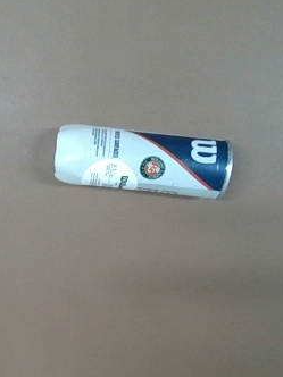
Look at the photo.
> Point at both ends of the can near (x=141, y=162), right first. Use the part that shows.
(x=230, y=175) and (x=55, y=150)
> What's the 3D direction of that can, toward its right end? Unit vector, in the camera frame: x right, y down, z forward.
[0.98, 0.15, 0.09]
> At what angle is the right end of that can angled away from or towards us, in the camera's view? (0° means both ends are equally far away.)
5 degrees away
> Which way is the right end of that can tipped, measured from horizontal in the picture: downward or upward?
down
